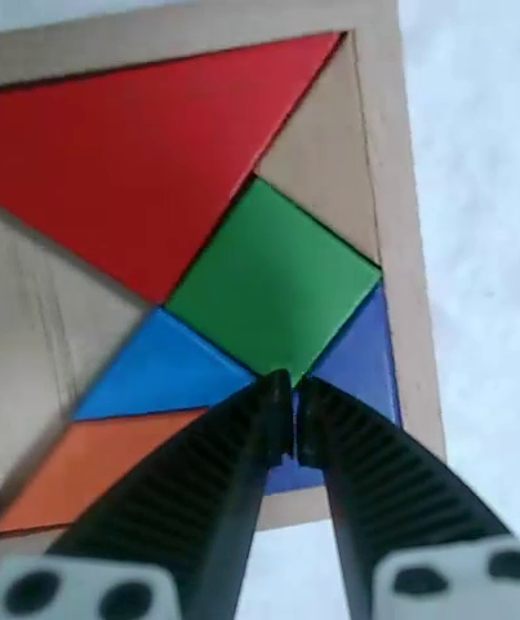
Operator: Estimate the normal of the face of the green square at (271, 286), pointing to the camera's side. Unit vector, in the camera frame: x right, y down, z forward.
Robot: [-0.08, 0.19, -0.98]
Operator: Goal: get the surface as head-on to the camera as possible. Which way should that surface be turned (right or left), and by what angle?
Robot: Turn it 3 degrees right
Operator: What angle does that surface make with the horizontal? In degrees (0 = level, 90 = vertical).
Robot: 1 degree
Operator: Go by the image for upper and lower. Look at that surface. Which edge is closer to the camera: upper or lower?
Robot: The upper edge
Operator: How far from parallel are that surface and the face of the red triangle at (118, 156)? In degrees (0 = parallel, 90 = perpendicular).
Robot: 1 degree
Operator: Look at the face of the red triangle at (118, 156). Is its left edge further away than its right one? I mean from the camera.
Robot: Yes
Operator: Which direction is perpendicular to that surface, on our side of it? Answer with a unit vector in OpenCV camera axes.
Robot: [-0.07, 0.18, -0.98]
